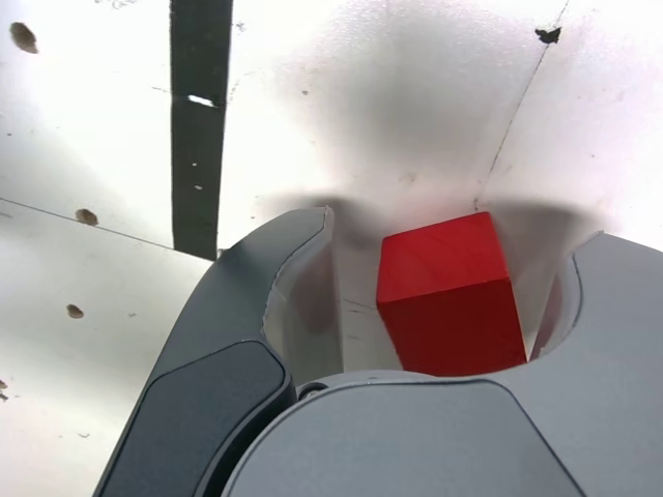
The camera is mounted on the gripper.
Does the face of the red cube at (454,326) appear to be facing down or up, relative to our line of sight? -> down
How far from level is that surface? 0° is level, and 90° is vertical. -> 4°
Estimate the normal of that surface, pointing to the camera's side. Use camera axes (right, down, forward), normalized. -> x=-0.12, y=0.50, z=-0.86
